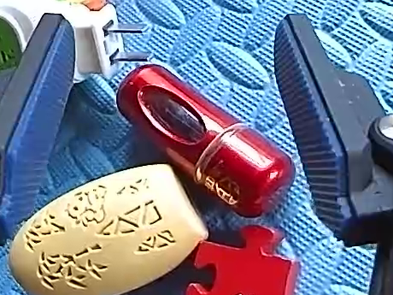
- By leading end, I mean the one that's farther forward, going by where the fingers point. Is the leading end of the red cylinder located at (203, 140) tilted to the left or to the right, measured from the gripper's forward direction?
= To the left
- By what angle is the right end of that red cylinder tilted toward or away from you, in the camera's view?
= Toward me by 26 deg
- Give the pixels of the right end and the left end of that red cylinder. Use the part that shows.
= (279, 201) and (129, 74)
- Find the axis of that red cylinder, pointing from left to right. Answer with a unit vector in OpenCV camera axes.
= x=0.67, y=0.61, z=-0.43
